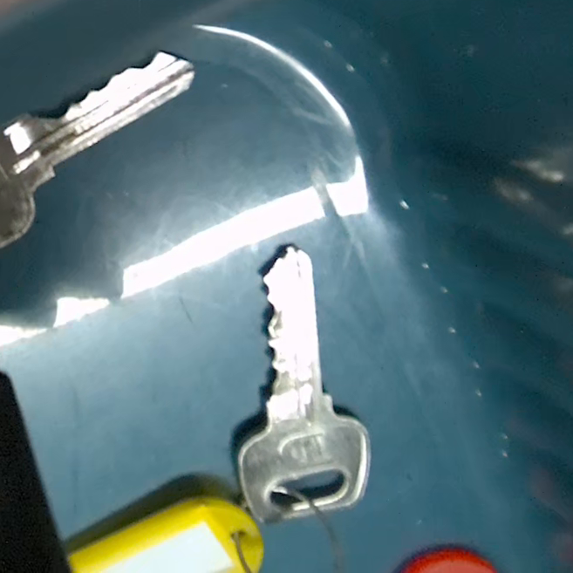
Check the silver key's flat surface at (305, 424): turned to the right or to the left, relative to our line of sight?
To the right
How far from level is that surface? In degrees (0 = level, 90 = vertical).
3°
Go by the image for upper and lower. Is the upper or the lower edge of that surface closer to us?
The upper edge
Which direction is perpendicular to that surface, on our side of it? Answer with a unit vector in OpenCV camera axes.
x=0.40, y=0.45, z=-0.80
